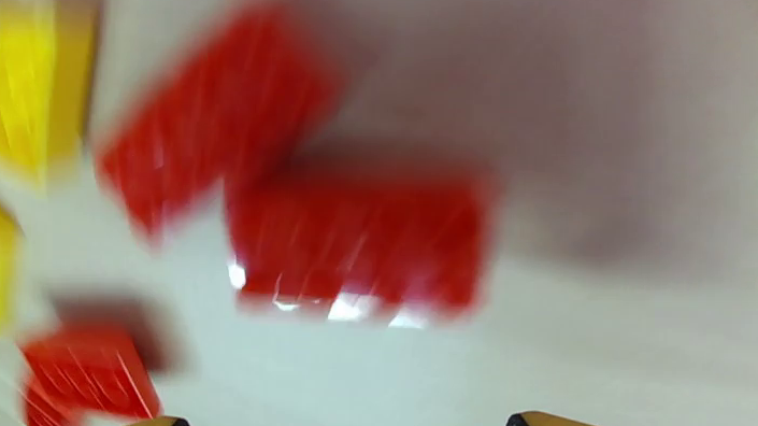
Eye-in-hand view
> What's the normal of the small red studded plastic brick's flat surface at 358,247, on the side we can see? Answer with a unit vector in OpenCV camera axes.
(-0.10, 0.29, -0.95)
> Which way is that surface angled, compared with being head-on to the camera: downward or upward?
Down
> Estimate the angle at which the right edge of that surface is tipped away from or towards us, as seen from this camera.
Towards by 9 degrees
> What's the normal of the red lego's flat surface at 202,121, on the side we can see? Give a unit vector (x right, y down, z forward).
(-0.10, 0.32, -0.94)
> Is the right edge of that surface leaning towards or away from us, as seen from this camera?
Towards
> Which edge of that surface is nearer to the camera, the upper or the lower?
Upper
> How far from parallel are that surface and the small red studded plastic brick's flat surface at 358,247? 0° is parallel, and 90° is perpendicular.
2 degrees
